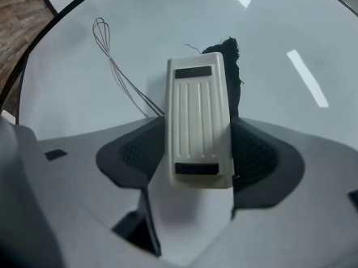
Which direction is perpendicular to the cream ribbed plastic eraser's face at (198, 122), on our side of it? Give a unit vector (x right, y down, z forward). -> x=-0.27, y=0.07, z=-0.96
